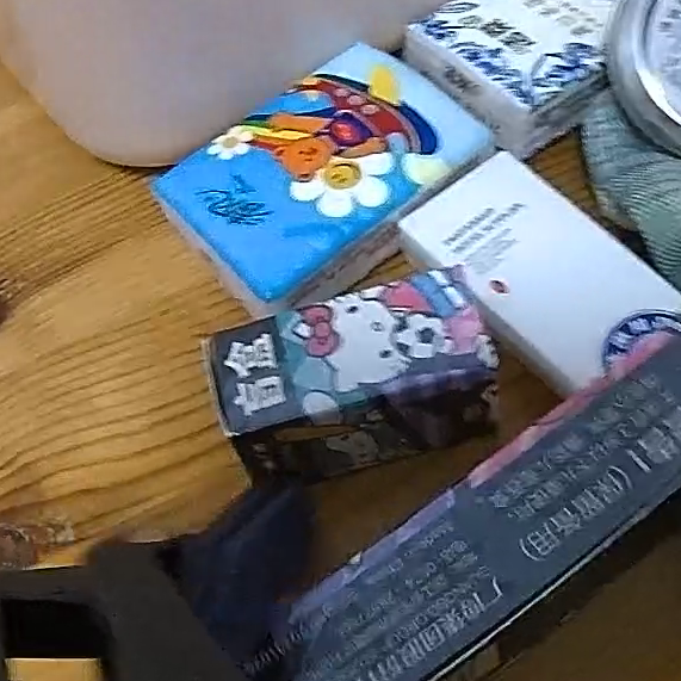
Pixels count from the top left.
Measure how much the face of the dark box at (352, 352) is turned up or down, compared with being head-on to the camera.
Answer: 32 degrees up
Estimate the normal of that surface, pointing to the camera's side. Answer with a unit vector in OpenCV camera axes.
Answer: x=-0.15, y=-0.54, z=-0.83
